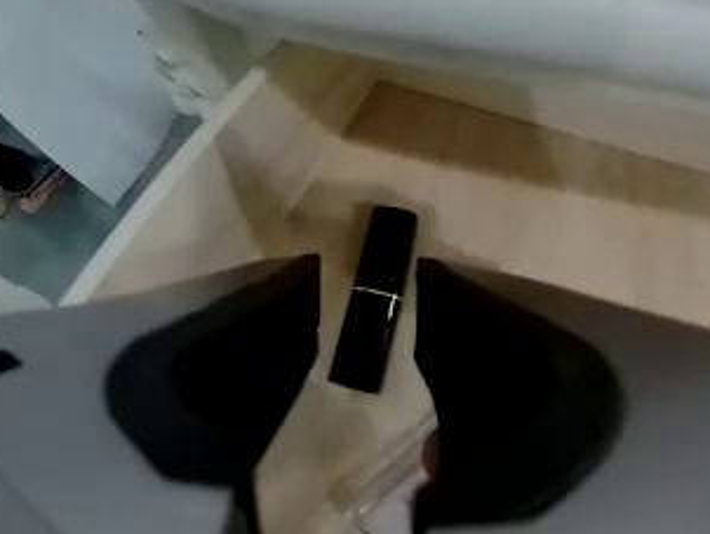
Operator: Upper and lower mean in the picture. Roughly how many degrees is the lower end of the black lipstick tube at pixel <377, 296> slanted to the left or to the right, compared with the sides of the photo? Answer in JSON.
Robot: {"direction": "left", "degrees": 15}
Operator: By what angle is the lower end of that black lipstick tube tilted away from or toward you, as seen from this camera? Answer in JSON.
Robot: {"direction": "toward", "degrees": 4}
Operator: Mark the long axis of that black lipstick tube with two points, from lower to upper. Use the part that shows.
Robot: <351, 388> and <400, 209>
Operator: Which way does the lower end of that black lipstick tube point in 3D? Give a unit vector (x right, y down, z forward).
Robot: x=-0.29, y=0.95, z=-0.12
